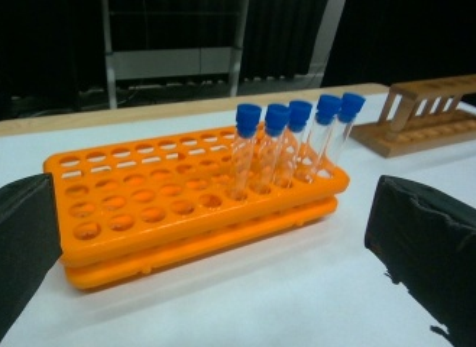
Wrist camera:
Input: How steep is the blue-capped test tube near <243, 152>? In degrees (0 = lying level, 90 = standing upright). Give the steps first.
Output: Ends: upper <250, 104>; lower <236, 199>
Axis, lower to upper (right, down, forward): [0.11, -0.79, -0.60]
Up: [0.15, -0.82, -0.55]
Result: 86°
